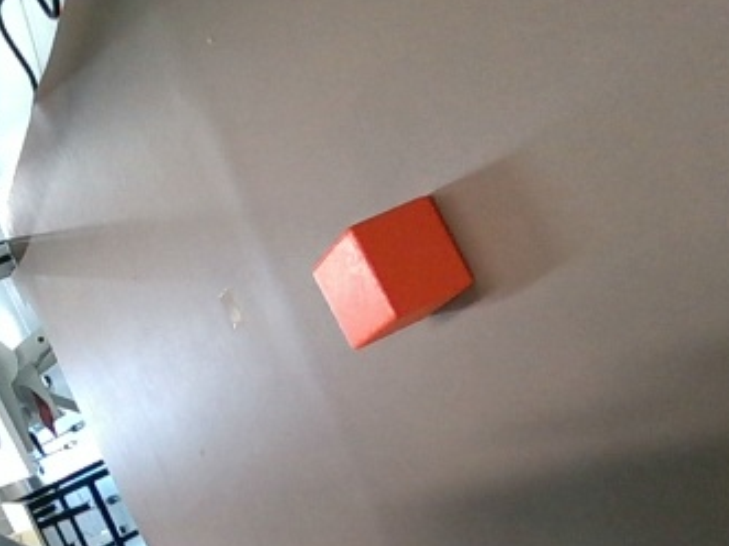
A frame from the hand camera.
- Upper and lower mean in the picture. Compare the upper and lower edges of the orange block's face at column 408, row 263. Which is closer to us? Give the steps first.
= Normal (right, down, forward): [0.36, -0.30, -0.88]
Result: The lower edge
